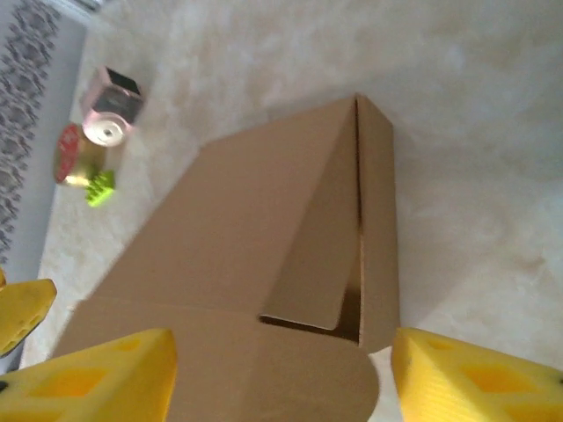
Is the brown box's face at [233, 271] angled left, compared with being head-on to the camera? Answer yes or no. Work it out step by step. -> Normal (right, down, forward): x=-0.49, y=-0.65, z=-0.58
Result: Yes.
